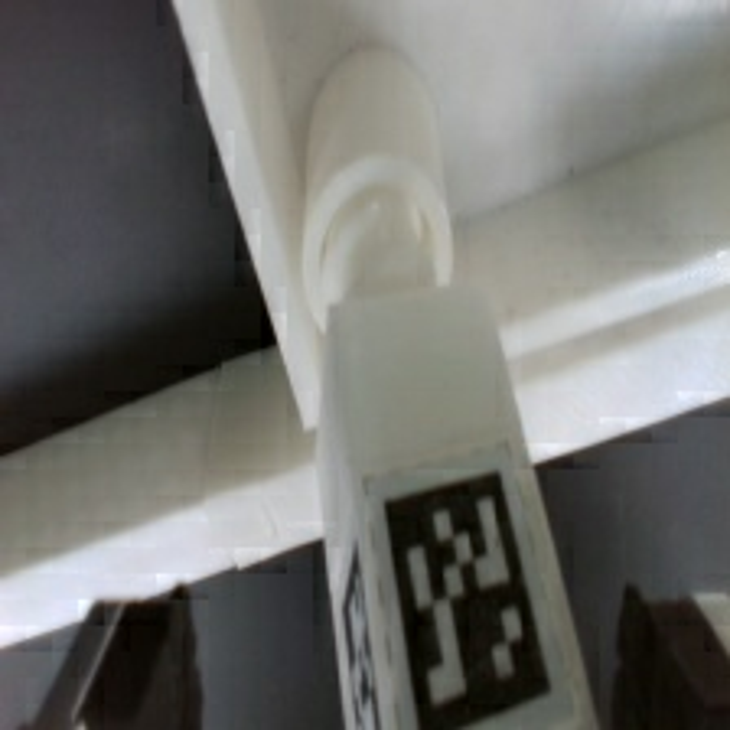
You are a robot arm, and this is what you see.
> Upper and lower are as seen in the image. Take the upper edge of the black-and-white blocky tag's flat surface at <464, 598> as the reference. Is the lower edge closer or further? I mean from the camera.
closer
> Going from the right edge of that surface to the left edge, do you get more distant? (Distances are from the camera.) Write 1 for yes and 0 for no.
0
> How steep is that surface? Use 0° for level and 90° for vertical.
79 degrees
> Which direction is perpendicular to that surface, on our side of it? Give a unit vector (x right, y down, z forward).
(0.11, -0.53, -0.84)
